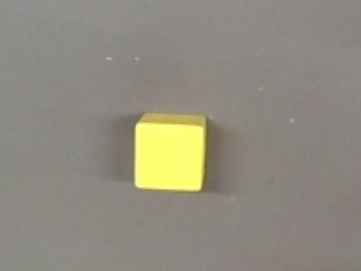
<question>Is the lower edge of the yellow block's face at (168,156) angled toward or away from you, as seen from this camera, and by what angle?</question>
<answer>Away by 7 degrees.</answer>
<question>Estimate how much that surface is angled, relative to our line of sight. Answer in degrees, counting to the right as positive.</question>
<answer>-7</answer>
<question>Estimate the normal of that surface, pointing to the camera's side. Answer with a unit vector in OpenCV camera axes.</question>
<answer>[-0.10, 0.10, -0.99]</answer>
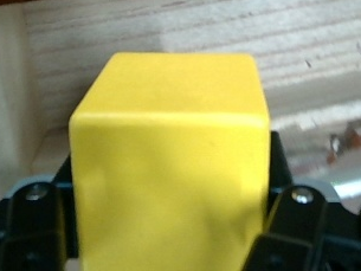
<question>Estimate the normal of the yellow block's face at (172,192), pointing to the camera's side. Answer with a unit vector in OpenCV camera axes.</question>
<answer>[-0.02, 0.50, -0.87]</answer>
